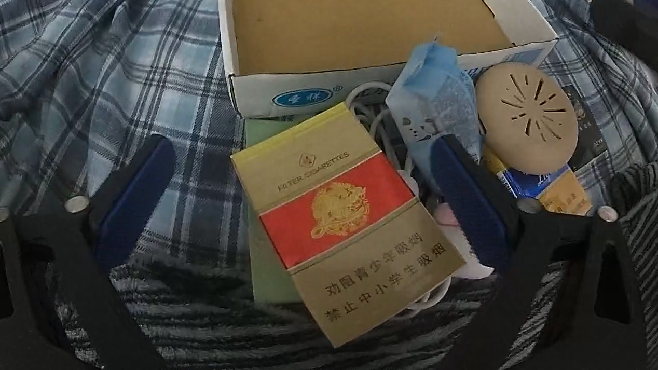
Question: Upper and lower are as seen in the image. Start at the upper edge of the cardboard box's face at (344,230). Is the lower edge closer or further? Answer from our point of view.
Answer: closer

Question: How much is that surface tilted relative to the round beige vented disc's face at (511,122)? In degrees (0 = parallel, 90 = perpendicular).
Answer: 7°

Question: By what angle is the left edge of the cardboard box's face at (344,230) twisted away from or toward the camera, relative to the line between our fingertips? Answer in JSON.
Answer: {"direction": "away", "degrees": 5}

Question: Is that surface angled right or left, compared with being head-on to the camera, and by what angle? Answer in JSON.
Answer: {"direction": "right", "degrees": 3}

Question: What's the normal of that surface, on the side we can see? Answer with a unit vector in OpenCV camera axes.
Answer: [0.00, -0.32, -0.95]

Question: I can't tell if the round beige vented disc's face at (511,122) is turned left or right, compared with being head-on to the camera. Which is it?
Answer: right

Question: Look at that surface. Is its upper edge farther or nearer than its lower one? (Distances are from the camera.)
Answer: farther

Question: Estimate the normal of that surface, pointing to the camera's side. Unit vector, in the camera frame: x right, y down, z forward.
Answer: [0.11, -0.37, -0.92]

